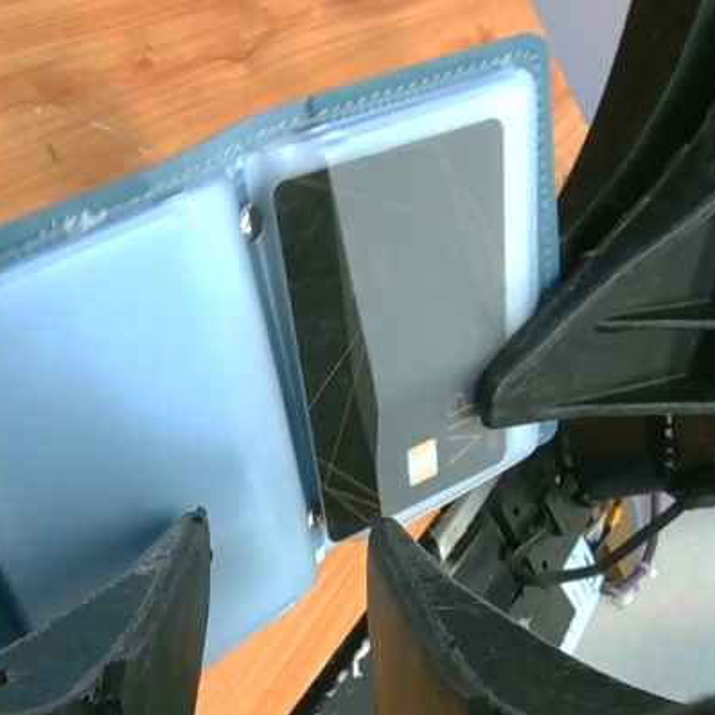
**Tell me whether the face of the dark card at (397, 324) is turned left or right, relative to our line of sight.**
Right

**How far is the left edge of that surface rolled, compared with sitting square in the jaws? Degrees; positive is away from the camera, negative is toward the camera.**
-24

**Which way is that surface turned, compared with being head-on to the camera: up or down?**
Down

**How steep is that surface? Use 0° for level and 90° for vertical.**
39°

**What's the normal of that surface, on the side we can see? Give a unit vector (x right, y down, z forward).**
[0.47, 0.36, -0.81]

